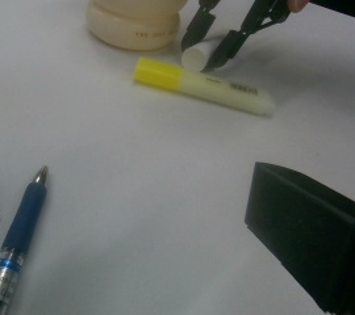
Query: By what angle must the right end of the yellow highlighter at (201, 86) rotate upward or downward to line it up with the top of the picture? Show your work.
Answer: Ends: right (275, 107); left (135, 67)
Result: turn it up by 16°
